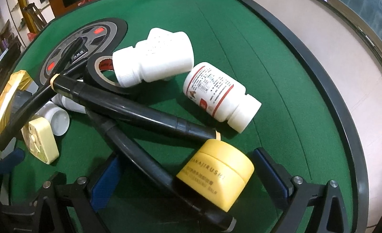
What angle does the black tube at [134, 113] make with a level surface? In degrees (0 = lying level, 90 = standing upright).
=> 20 degrees.
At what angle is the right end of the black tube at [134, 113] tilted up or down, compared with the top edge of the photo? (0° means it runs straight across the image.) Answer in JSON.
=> {"direction": "down", "degrees": 19}
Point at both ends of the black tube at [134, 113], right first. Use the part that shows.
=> [219, 139] and [53, 81]
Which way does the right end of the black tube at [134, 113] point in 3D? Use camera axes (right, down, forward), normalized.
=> [0.92, 0.30, 0.25]
